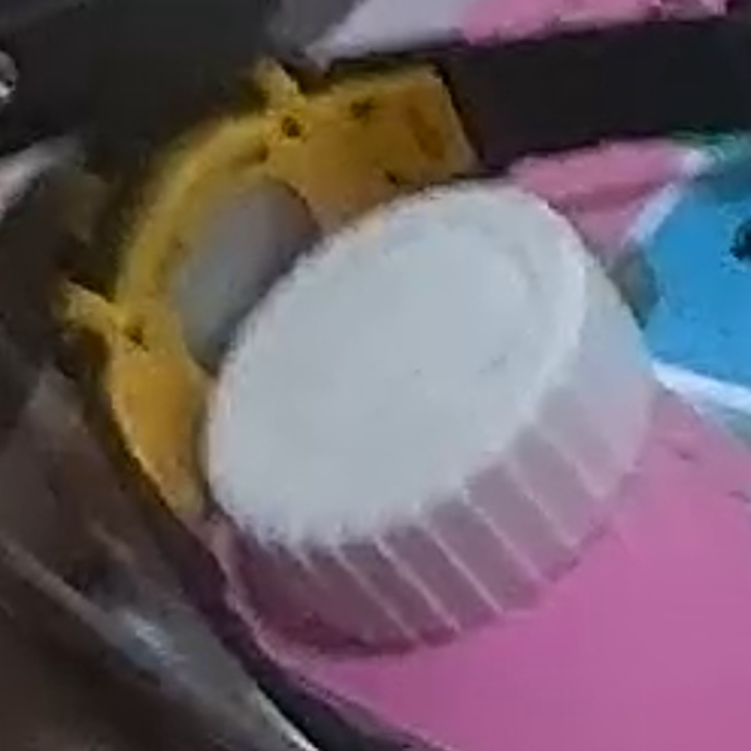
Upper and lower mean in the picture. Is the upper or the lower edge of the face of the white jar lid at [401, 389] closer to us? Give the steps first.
Normal (right, down, forward): x=-0.49, y=-0.61, z=-0.62
Result: lower
